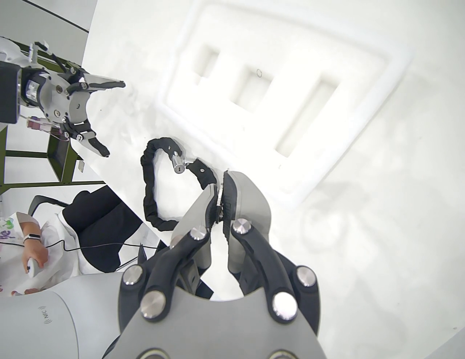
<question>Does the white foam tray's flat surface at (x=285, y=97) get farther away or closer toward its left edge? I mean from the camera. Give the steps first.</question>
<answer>Normal (right, down, forward): [-0.47, 0.04, -0.88]
Result: farther away</answer>
